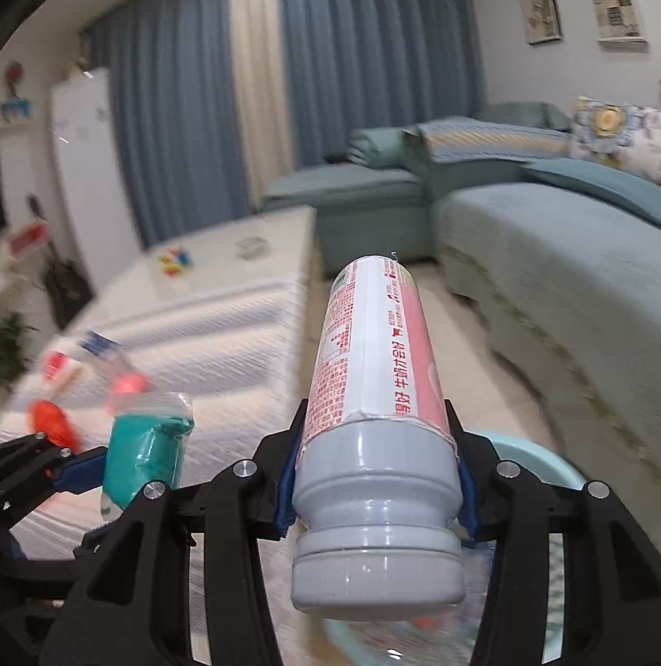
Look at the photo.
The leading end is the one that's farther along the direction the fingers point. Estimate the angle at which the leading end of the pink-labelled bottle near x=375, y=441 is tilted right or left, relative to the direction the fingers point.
Left by 2 degrees
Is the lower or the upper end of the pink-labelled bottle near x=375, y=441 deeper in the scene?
The upper end
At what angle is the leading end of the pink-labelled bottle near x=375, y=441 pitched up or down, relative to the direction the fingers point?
Up by 23 degrees
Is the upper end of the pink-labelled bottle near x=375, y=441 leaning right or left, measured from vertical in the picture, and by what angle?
Left by 2 degrees
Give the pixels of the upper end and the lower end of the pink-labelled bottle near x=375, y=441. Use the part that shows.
x=369, y=256 and x=381, y=620
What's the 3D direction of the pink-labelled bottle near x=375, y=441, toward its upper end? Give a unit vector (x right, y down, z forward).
(0.09, -0.61, 0.79)
